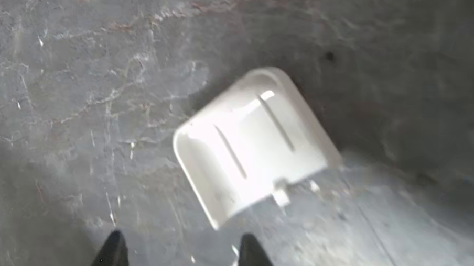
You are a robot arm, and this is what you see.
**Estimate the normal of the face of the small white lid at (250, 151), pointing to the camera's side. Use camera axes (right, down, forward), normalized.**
x=-0.38, y=0.49, z=-0.78

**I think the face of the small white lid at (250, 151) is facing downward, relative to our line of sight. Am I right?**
Yes

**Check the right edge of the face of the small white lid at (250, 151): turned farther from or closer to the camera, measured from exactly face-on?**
Closer

